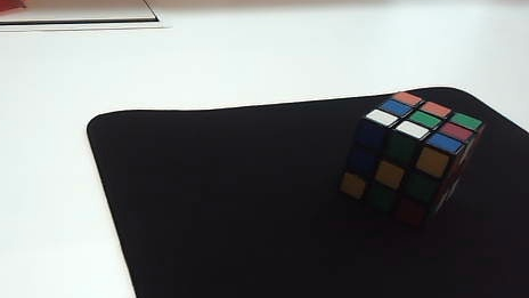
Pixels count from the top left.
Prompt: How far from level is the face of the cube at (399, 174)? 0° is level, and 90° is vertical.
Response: 88 degrees

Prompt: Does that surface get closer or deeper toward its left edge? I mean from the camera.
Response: deeper

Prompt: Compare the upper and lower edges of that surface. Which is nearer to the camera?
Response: upper

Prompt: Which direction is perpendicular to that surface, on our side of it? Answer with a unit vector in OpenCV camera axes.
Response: (-0.53, 0.35, -0.77)

